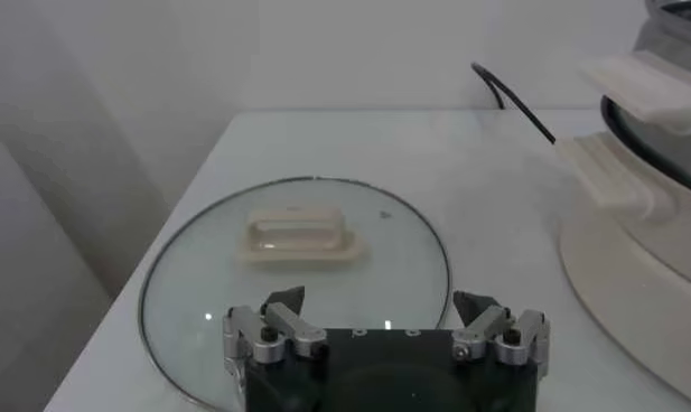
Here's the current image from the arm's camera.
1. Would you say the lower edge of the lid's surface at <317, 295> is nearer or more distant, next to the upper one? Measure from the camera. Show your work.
Normal (right, down, forward): x=-0.02, y=-0.77, z=-0.64
Result: Nearer
